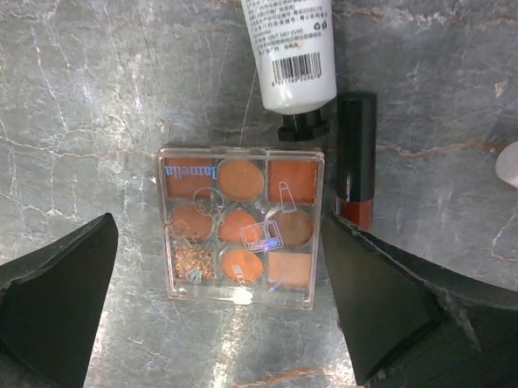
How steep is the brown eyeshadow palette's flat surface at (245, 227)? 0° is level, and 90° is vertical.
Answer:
3 degrees.
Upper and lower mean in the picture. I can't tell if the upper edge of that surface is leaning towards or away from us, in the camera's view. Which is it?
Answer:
Towards us.
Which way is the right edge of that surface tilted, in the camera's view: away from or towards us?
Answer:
Towards us.
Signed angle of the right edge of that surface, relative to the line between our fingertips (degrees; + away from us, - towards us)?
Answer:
-11
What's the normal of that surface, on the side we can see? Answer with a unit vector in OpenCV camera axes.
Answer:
[-0.10, 0.45, -0.89]
